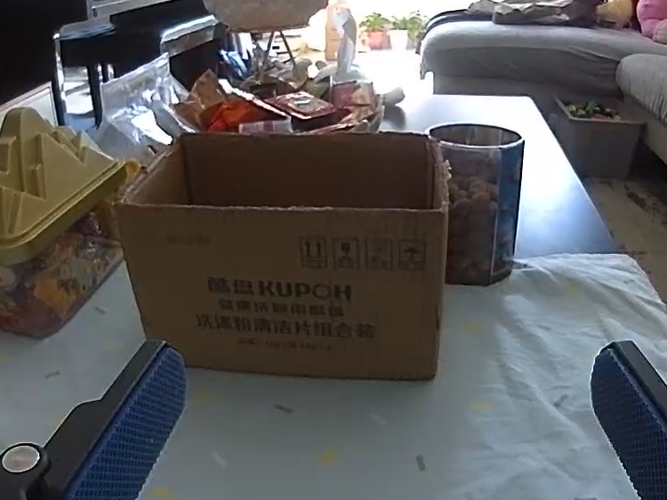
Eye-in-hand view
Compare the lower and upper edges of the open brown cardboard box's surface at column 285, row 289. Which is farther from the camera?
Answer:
The lower edge.
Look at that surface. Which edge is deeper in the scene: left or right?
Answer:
The left edge.
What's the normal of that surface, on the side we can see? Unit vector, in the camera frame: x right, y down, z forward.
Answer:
(-0.12, 0.53, -0.84)
